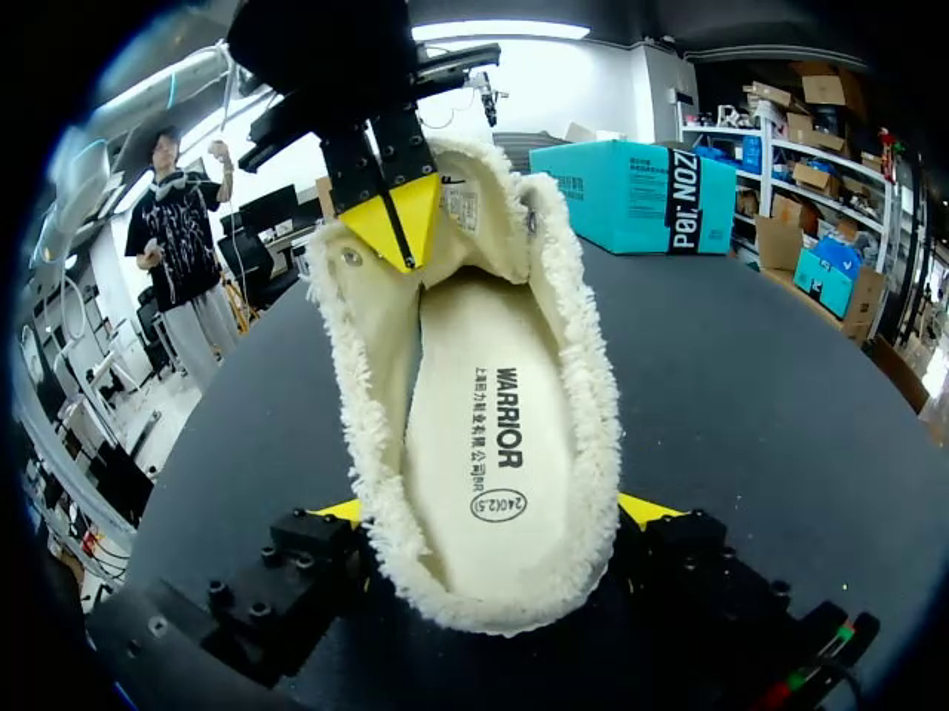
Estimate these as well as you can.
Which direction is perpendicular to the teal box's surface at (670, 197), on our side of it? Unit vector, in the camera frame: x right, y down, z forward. x=0.12, y=0.56, z=-0.82
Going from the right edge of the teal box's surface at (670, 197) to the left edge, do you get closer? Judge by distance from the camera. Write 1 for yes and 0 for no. 1
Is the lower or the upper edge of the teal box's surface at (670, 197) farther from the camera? The lower edge.
